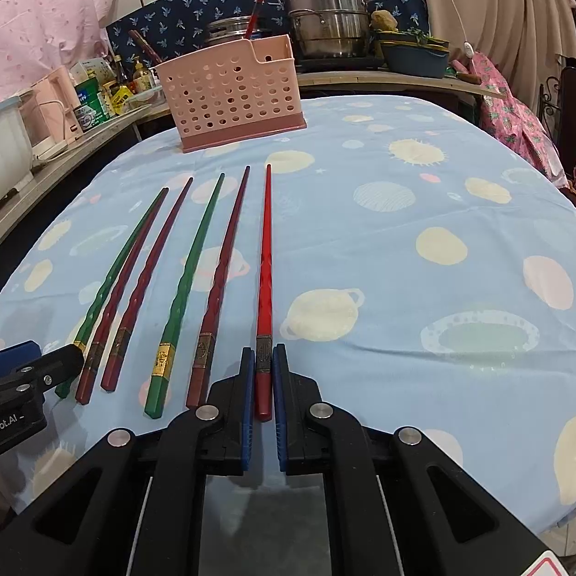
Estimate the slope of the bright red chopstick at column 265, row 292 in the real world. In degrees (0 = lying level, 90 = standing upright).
1 degree
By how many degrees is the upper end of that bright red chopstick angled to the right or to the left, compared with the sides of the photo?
to the right by 1 degree
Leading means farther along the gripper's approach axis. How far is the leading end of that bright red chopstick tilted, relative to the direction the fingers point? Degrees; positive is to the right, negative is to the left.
1
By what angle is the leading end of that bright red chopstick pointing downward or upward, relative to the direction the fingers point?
upward by 32 degrees
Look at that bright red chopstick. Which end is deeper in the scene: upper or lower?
the upper end
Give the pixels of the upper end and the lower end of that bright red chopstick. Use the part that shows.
column 268, row 164 and column 262, row 421
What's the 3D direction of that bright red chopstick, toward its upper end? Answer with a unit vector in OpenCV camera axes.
[-0.04, -0.73, 0.69]
